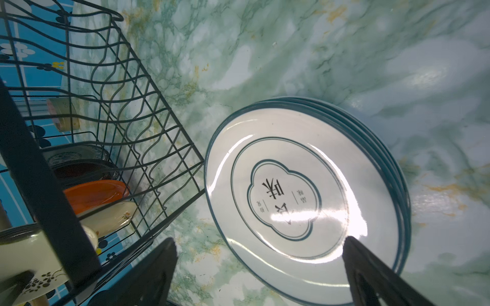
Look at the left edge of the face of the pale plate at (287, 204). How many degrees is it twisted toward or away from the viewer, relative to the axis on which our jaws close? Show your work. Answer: Normal (right, down, forward): (-0.59, 0.29, -0.76)
Line between the fingertips: (1.00, 0.00, -0.07)
Result: 32° away
